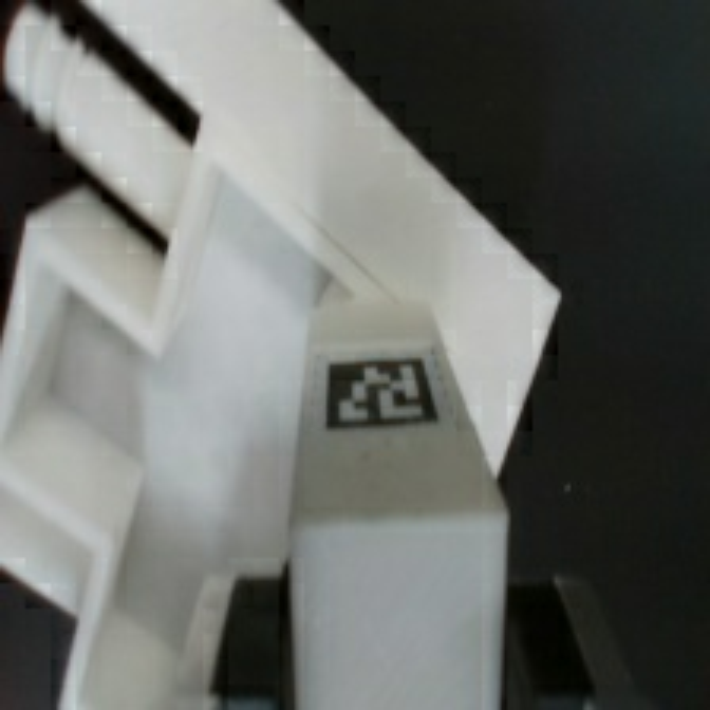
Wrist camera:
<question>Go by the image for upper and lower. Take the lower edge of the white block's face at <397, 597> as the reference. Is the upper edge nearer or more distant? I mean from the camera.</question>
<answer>nearer</answer>
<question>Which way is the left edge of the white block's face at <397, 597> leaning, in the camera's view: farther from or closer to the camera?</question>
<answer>closer</answer>
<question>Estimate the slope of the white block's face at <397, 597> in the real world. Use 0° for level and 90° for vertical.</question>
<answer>1°</answer>
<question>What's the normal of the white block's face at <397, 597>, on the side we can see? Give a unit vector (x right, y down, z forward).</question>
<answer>(0.07, 0.28, -0.96)</answer>
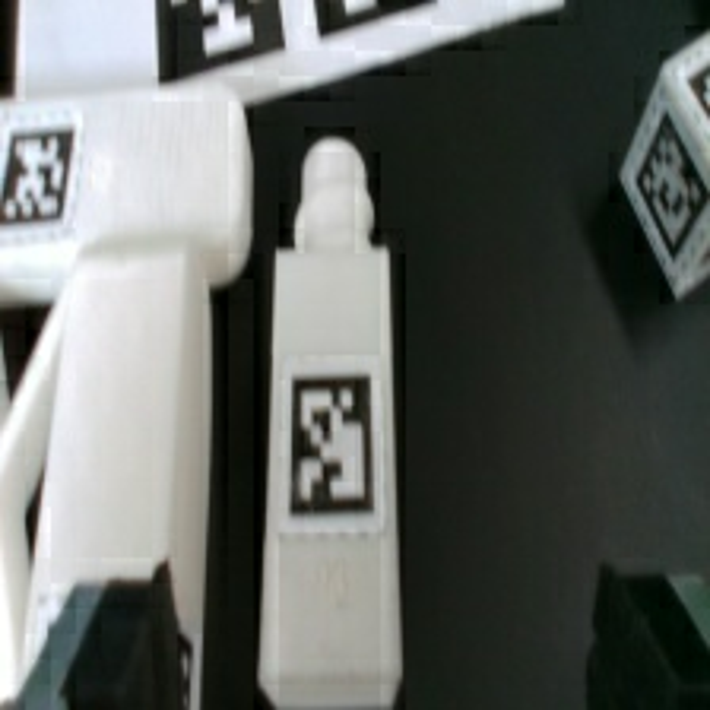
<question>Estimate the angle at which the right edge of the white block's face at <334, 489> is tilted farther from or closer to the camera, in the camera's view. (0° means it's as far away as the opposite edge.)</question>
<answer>3° closer</answer>
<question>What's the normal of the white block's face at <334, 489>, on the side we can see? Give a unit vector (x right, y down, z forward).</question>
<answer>(-0.02, -0.45, -0.89)</answer>
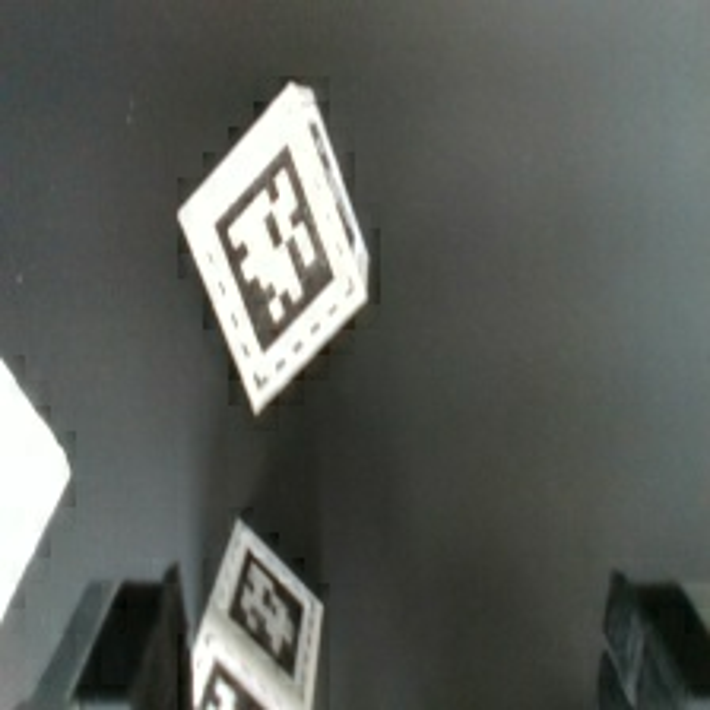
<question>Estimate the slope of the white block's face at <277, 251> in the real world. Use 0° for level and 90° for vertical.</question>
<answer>0°</answer>
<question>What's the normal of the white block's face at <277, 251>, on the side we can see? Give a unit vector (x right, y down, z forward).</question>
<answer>(-0.04, 0.24, -0.97)</answer>
